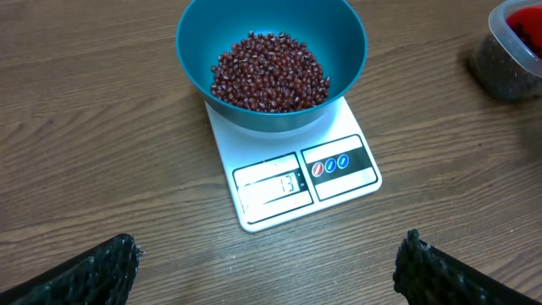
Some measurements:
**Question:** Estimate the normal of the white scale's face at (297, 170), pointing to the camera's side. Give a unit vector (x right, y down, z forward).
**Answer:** [0.08, -0.32, -0.94]

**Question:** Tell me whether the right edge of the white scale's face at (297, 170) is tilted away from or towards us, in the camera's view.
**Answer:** Away

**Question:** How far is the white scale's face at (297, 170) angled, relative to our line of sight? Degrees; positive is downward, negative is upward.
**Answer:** -15

